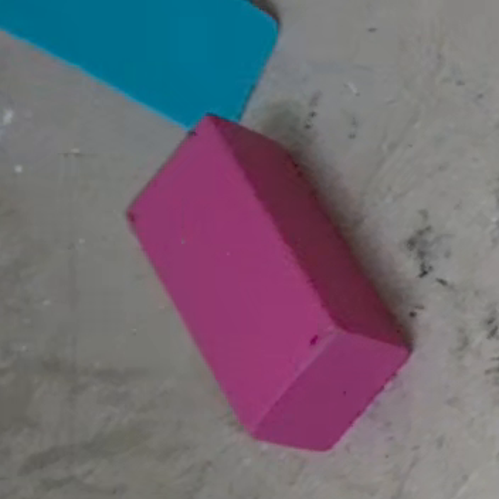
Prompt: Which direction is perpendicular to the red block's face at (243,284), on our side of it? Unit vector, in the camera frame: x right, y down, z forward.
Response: x=-0.82, y=-0.25, z=-0.51

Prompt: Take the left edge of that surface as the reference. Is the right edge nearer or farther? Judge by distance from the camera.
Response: Nearer

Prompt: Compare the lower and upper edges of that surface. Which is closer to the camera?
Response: The lower edge

